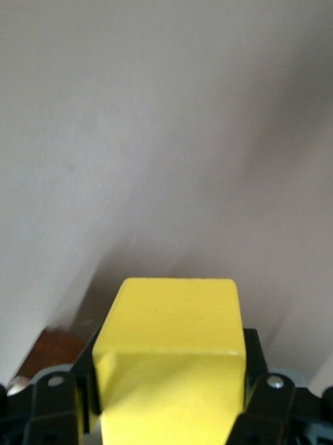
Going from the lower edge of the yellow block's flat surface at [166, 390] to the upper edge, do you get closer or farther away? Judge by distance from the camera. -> Closer.
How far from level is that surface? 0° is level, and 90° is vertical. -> 3 degrees.
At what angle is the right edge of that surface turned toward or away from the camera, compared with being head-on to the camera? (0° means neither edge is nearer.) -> Toward by 7 degrees.
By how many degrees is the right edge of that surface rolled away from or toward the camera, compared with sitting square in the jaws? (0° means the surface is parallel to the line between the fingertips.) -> Toward by 1 degree.
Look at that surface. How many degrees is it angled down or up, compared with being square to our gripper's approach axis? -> Down by 11 degrees.
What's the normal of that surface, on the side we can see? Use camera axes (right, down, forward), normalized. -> (-0.10, 0.33, -0.94)
